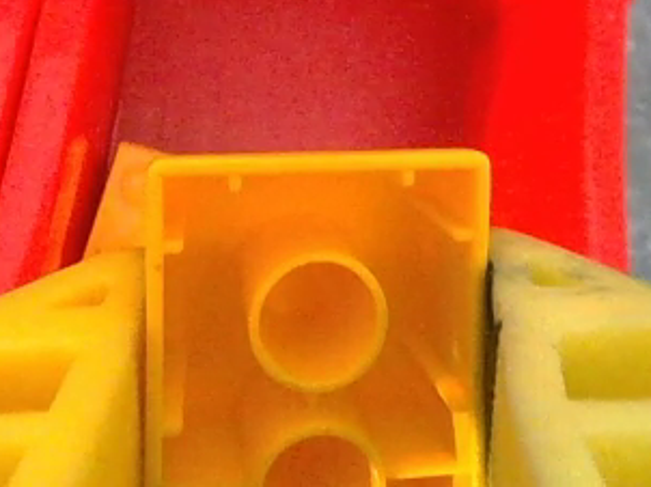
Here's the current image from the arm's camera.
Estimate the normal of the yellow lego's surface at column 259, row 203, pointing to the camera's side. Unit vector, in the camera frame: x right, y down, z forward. [0.13, 0.31, -0.94]
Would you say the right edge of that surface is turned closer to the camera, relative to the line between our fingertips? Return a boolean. false
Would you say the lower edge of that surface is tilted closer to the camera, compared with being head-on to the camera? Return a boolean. false
